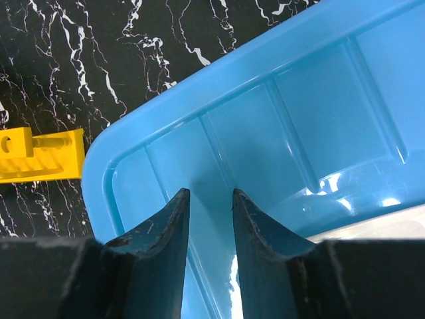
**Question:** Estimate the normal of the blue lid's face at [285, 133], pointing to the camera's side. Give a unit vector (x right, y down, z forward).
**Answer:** [-0.30, 0.11, -0.95]

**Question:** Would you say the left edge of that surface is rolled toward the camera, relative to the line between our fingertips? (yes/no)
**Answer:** no

